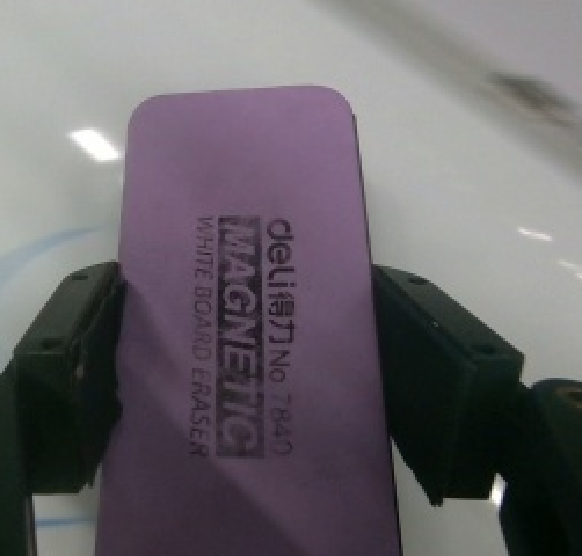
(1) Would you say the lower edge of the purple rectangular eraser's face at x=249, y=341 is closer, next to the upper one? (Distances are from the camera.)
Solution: Yes.
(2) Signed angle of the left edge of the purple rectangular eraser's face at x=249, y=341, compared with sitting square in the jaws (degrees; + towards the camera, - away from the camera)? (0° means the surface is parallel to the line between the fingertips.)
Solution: -7
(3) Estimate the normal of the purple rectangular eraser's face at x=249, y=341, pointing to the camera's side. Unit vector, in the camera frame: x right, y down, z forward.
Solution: x=0.07, y=-0.31, z=-0.95
